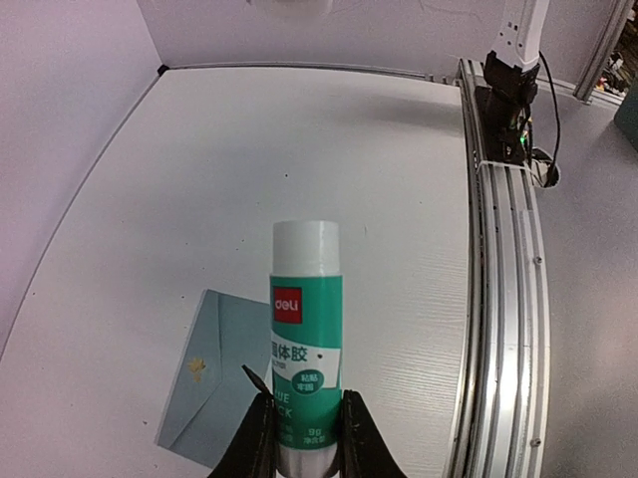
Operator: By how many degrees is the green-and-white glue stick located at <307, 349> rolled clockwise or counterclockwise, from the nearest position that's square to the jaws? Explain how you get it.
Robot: Ends: upper <308, 221>; lower <306, 477>
Axis, lower to upper (right, down, forward): [0.01, -1.00, 0.07]
Fingers: [-0.02, -0.44, 0.90]
Result: 1° clockwise
